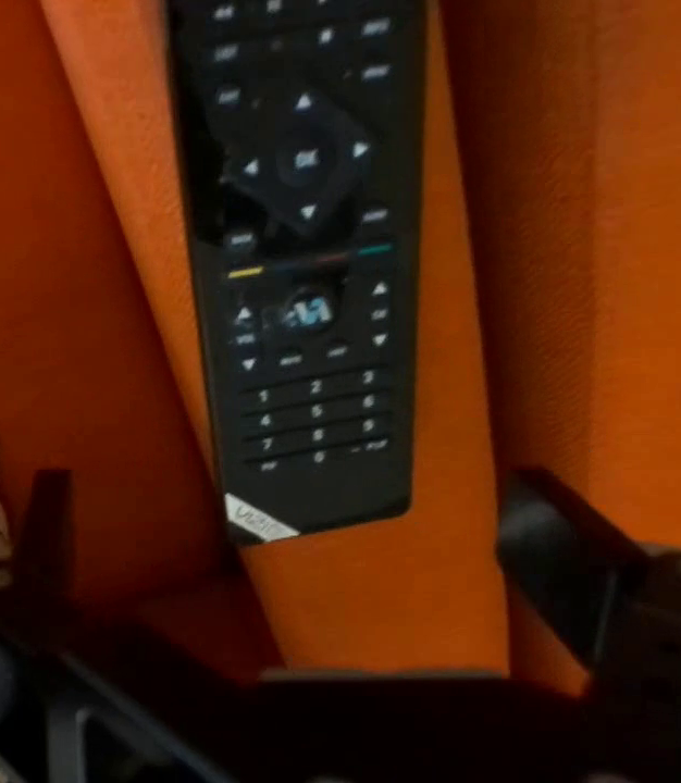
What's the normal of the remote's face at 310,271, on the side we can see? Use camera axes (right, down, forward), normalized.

(0.35, 0.46, -0.82)

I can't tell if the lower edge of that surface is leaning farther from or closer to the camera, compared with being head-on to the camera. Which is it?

Farther from the camera

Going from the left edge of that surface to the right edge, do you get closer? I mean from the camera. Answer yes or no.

No

